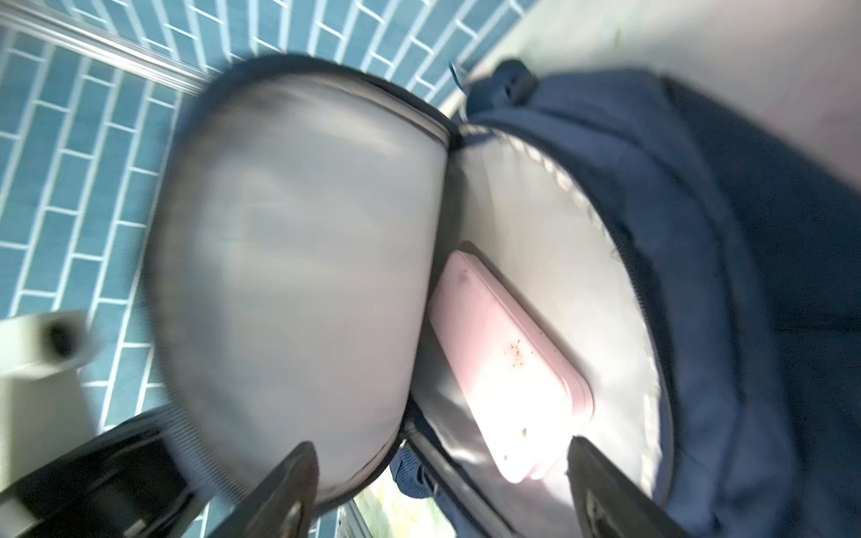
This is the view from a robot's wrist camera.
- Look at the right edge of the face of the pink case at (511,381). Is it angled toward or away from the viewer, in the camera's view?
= toward
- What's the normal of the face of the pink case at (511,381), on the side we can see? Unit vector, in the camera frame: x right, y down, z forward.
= [-0.86, -0.10, -0.51]
